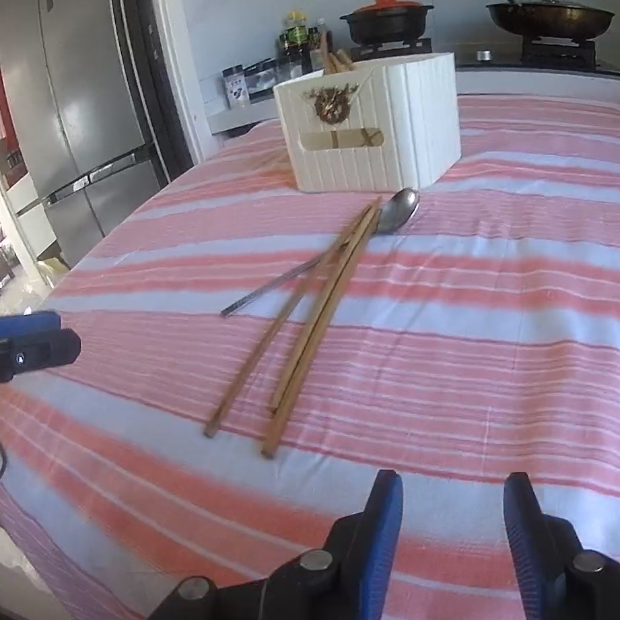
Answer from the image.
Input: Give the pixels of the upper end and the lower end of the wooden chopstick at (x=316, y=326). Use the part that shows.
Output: (x=380, y=200) and (x=263, y=455)
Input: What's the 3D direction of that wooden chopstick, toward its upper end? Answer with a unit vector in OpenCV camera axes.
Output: (0.33, -0.65, 0.68)
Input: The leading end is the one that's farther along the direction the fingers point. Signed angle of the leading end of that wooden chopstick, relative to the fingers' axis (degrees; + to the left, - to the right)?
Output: -7
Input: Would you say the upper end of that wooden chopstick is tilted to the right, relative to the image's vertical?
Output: Yes
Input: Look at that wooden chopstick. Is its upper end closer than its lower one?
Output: No
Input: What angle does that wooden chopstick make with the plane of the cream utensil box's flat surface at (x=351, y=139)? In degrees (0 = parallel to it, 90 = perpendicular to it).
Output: 77 degrees
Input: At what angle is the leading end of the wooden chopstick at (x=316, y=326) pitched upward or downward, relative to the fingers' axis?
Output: 35 degrees upward
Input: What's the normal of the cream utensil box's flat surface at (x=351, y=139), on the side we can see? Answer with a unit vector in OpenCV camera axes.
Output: (-0.53, 0.63, -0.57)
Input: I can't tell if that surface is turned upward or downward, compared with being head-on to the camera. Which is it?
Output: Downward
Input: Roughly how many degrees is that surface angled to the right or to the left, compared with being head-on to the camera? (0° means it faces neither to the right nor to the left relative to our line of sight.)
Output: 32 degrees to the left
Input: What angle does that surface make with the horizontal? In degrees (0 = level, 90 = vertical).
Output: 90 degrees
